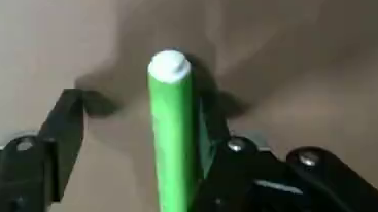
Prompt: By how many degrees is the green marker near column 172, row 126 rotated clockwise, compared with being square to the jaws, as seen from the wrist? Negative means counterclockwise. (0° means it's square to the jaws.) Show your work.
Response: Ends: lower column 177, row 211; upper column 167, row 50
Axis, upper to lower (right, down, forward): x=0.03, y=0.78, z=0.63
Fingers: x=-0.05, y=-0.44, z=0.90
Result: -3

